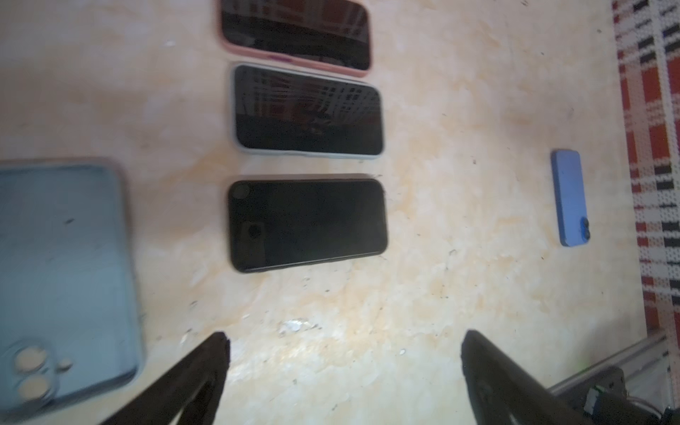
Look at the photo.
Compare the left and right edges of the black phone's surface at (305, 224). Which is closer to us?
the left edge
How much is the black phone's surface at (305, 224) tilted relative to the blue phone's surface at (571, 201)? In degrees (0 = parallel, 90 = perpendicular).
2°
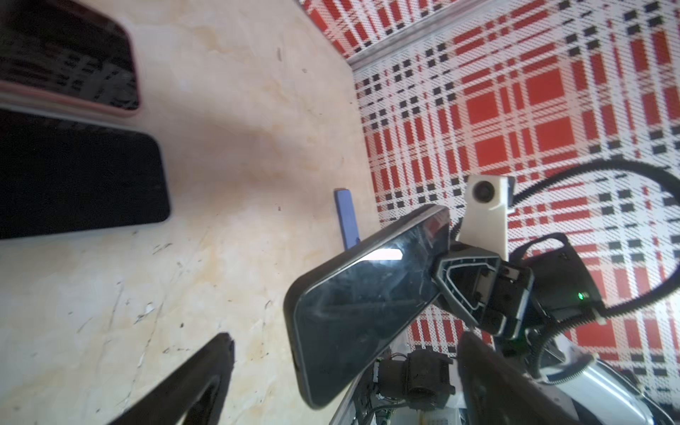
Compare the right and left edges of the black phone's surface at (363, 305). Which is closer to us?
the left edge
